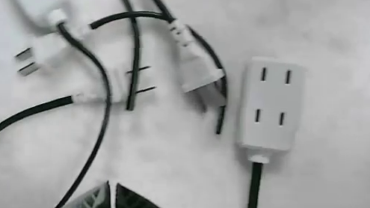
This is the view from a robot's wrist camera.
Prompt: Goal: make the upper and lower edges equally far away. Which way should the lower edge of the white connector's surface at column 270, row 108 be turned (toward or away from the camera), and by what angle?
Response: turn it 5° toward the camera

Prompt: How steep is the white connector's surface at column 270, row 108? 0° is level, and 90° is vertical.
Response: 1°

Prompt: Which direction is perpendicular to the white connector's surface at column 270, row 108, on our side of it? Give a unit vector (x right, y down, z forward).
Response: x=0.02, y=0.07, z=-1.00

